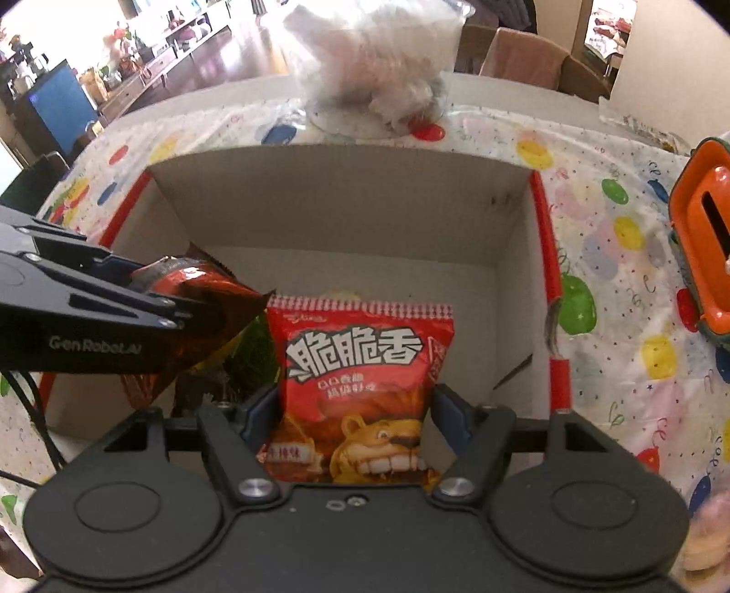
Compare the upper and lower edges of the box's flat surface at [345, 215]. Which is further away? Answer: Lower.
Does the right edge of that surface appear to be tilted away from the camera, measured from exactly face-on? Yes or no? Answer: No.
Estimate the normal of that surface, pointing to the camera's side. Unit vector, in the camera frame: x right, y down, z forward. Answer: (-0.17, 0.83, -0.53)
